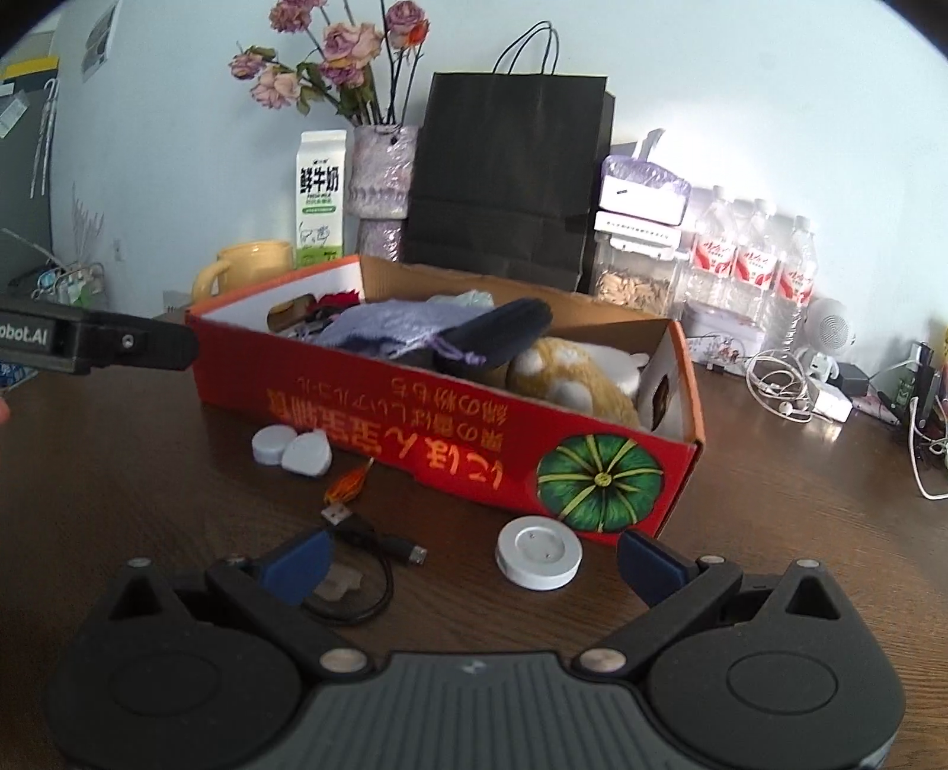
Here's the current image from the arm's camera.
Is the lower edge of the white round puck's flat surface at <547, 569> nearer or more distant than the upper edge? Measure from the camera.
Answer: nearer
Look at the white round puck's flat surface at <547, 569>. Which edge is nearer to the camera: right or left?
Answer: left
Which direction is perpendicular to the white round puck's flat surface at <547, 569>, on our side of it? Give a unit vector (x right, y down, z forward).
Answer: (0.09, -0.86, -0.50)
